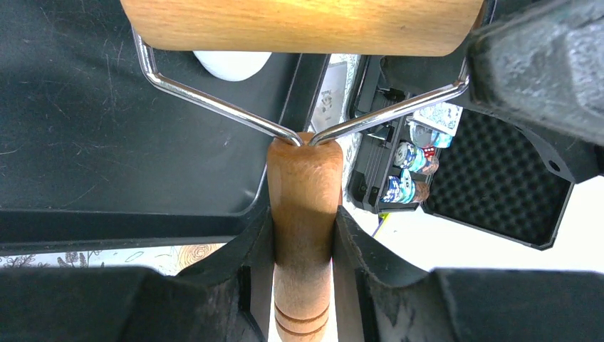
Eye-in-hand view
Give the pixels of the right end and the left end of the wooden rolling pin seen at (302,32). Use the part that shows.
(475,34) and (127,31)
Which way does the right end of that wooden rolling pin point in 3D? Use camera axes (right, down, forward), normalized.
(1.00, 0.01, 0.00)
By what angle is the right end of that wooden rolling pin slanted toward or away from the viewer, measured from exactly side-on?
0 degrees
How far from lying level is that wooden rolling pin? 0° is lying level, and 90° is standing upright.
50 degrees
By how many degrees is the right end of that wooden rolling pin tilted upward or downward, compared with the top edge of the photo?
down by 1 degree
